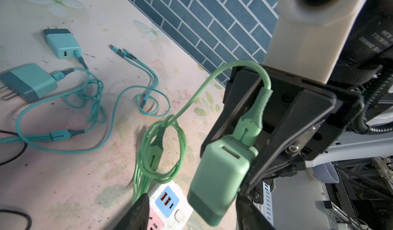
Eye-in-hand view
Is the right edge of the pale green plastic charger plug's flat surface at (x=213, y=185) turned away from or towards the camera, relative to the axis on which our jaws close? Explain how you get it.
Normal (right, down, forward): x=-0.49, y=0.06, z=-0.87
Line between the fingertips: x=1.00, y=0.00, z=0.05
Result: Towards
